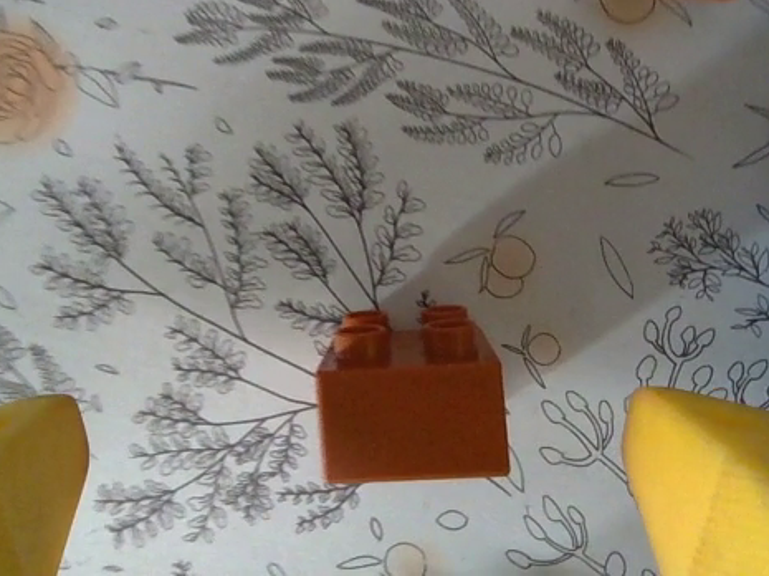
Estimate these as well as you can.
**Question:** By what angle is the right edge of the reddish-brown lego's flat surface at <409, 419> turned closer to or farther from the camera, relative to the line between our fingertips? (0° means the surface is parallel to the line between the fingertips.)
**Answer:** closer by 4 degrees

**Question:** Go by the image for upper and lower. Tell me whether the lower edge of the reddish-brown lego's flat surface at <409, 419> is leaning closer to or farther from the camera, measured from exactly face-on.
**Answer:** farther

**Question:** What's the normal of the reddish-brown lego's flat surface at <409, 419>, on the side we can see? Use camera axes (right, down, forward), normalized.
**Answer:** [-0.02, 0.14, -0.99]

